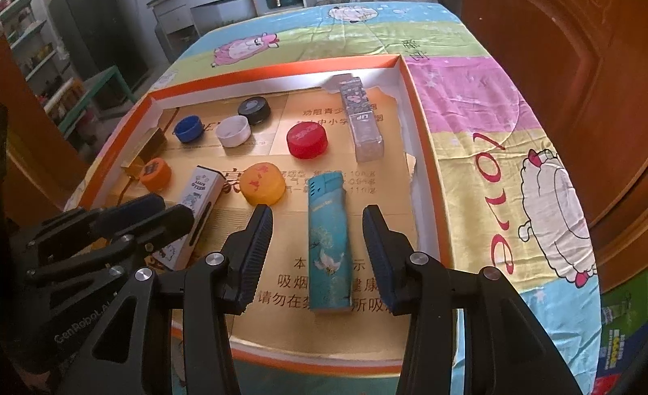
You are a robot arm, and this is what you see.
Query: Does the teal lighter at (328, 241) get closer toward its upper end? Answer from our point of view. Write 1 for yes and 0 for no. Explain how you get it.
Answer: Ends: upper (325, 172); lower (331, 310)
Axis, lower to upper (right, down, forward): x=-0.03, y=-0.88, z=0.47
Result: 0
